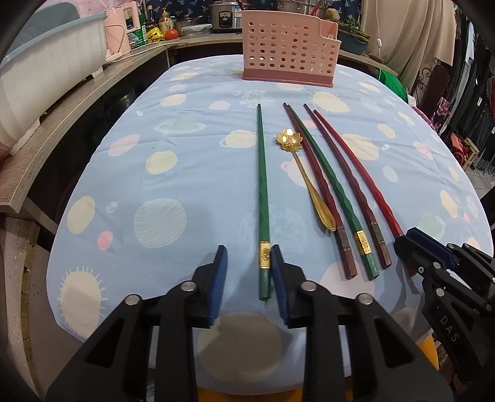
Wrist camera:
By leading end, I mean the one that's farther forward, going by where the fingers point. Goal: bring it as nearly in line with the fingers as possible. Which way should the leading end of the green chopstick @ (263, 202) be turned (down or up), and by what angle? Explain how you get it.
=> Ends: upper (258, 104); lower (265, 300)
Axis, lower to upper (right, down, forward): [0.02, -0.83, 0.56]
Fingers: [-0.01, -0.27, 0.96]
Result: Turn it down by 40 degrees.
